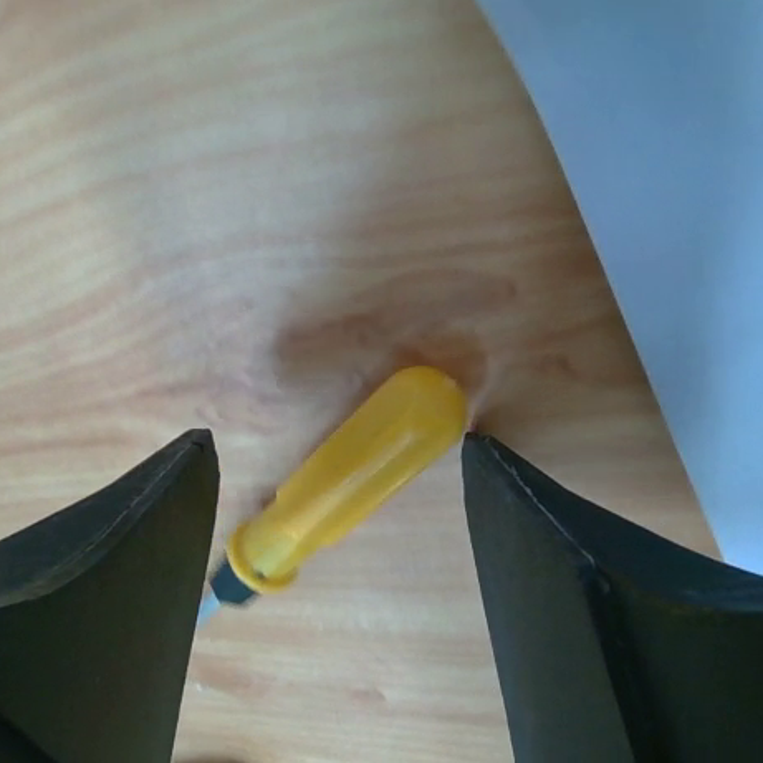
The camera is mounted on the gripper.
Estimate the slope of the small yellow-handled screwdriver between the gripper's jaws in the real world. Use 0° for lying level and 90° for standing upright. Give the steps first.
Ends: right (453, 378); left (216, 601)
Axis, left to right (right, down, forward): [0.64, -0.65, -0.41]
Up: [-0.30, 0.50, -0.81]
Result: 10°

